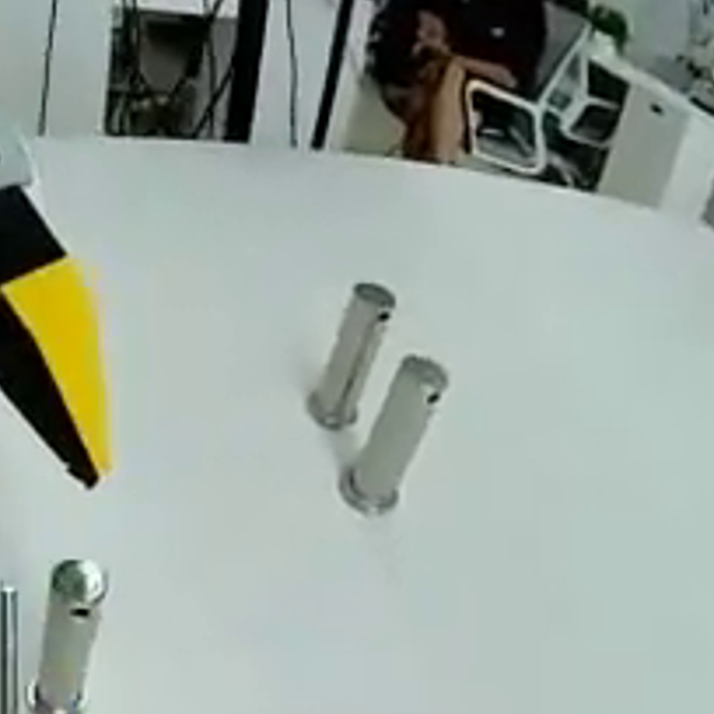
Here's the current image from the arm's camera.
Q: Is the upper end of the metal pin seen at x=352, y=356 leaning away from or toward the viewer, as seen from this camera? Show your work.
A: Ends: upper x=377, y=285; lower x=325, y=426
Axis, lower to upper (right, down, forward): (0.32, -0.81, -0.49)
Result: toward
